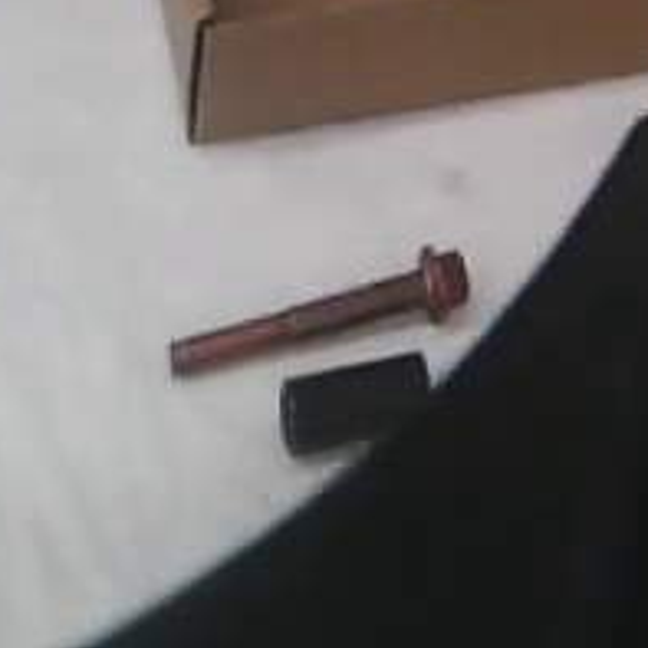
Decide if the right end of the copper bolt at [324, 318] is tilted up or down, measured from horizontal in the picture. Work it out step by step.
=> Ends: right [468, 277]; left [170, 361]
Result: up
